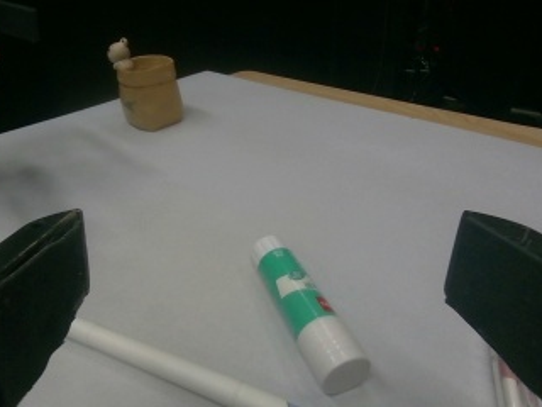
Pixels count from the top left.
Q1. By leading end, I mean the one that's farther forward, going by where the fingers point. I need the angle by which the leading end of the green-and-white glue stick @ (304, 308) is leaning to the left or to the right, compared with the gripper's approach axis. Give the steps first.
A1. Ends: upper (261, 239); lower (353, 388)
Axis, lower to upper (right, down, forward): x=-0.38, y=-0.51, z=0.77
Fingers: x=-0.11, y=-0.31, z=0.94
Result: 17° to the left

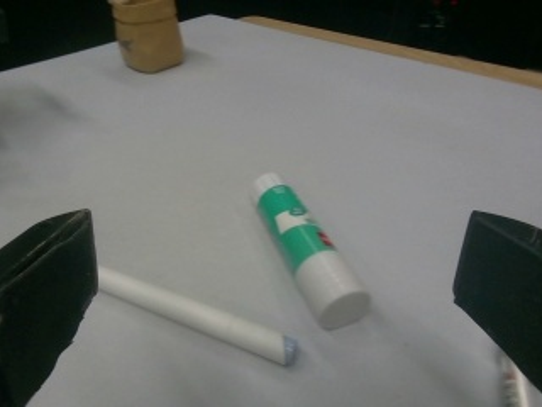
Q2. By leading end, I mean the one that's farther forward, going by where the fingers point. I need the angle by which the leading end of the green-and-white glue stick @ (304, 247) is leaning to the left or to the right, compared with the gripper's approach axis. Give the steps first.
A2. Ends: upper (260, 176); lower (351, 323)
Axis, lower to upper (right, down, forward): x=-0.36, y=-0.60, z=0.72
Fingers: x=-0.09, y=-0.31, z=0.95
Result: 18° to the left

